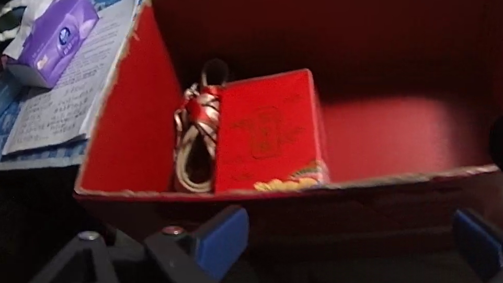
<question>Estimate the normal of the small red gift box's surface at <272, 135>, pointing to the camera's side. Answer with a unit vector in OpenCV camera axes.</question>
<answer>[-0.34, -0.51, -0.79]</answer>
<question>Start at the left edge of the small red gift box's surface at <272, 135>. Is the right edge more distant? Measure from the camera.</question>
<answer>no</answer>
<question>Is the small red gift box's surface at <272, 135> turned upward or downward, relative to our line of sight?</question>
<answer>upward</answer>
